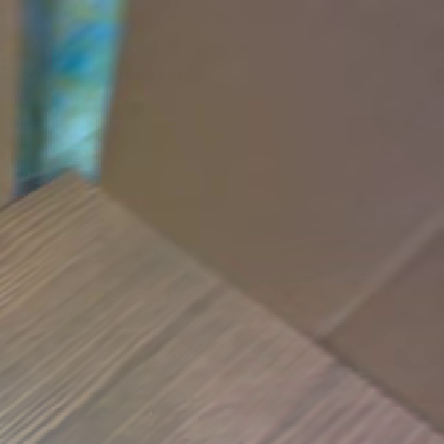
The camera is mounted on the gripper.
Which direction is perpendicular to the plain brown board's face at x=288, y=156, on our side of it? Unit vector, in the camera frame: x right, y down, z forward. [-0.55, 0.48, -0.69]
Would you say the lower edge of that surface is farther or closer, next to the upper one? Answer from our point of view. farther
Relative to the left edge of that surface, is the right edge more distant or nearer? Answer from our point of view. nearer
